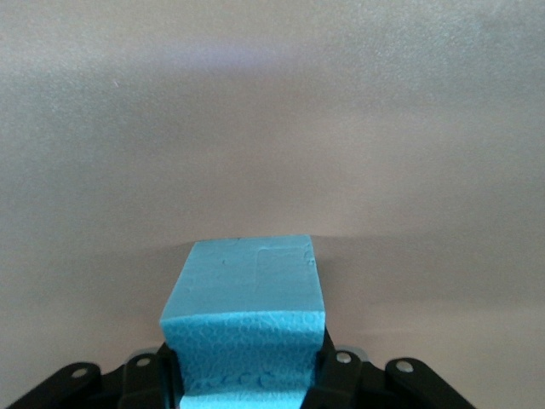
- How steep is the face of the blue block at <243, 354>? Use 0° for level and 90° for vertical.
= 5°
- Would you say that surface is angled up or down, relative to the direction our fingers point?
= Down
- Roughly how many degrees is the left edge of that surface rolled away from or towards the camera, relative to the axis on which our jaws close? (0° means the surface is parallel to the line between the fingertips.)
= 2° away
